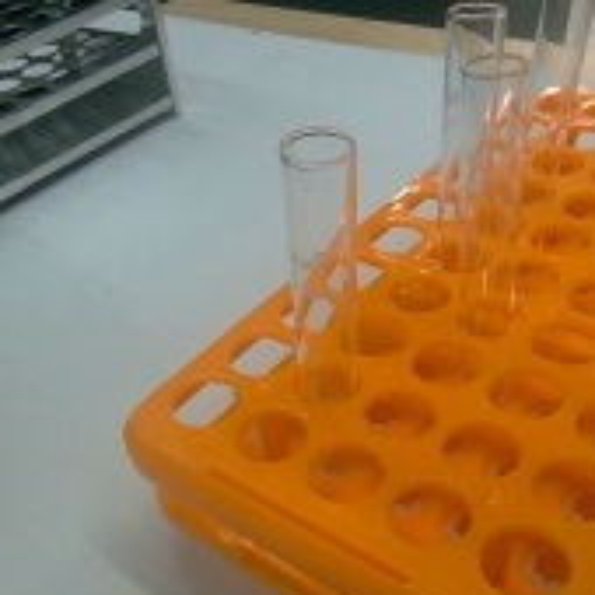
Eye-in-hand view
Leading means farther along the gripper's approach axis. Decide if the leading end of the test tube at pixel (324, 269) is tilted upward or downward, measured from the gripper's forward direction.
down
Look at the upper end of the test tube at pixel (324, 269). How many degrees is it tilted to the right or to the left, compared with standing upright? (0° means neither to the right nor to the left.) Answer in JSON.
{"direction": "right", "degrees": 4}
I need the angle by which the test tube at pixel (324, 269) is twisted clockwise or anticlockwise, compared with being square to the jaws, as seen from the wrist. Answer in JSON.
{"direction": "anticlockwise", "degrees": 3}
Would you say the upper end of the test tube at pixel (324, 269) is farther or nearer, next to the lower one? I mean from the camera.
nearer
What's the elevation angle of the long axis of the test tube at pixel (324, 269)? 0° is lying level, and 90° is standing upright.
83°
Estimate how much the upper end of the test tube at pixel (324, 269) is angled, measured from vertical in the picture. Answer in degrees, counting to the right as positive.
-1
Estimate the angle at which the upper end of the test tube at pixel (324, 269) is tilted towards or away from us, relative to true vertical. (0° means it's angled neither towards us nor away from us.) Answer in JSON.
{"direction": "towards", "degrees": 6}
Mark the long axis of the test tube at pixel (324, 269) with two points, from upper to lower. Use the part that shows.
(323, 127) and (325, 403)
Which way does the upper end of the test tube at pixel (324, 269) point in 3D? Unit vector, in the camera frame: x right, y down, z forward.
x=-0.03, y=-0.75, z=-0.66
